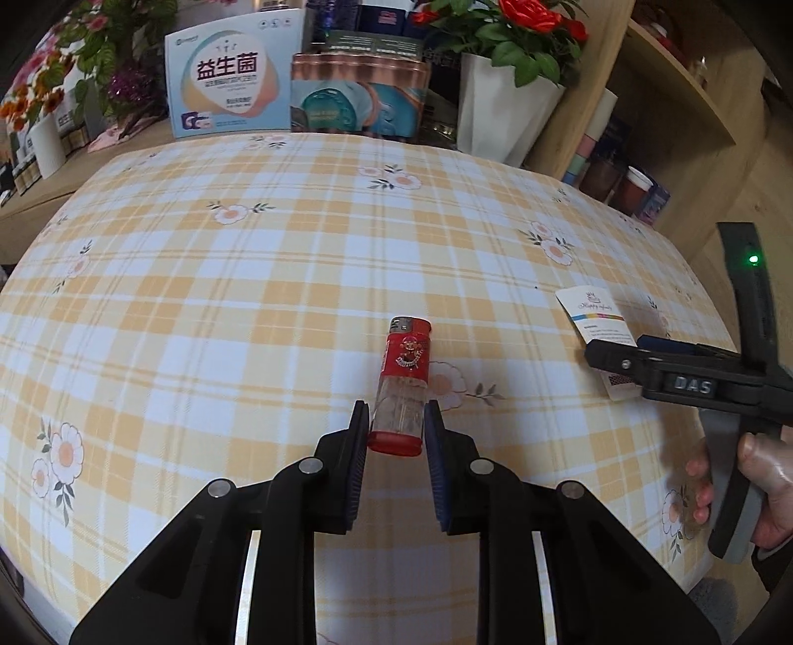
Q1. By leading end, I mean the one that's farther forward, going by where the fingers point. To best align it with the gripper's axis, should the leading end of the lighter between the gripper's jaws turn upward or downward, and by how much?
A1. turn it 23° down

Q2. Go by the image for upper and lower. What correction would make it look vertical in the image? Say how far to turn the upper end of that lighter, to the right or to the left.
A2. turn it 5° left

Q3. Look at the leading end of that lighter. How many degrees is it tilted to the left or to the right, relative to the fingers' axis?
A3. 6° right

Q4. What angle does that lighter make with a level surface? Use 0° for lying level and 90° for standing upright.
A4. 15°

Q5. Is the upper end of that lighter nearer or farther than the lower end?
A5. farther

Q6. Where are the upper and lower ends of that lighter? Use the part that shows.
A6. (410, 316) and (397, 455)

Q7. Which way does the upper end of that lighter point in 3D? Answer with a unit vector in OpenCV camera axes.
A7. x=0.09, y=-0.60, z=0.80

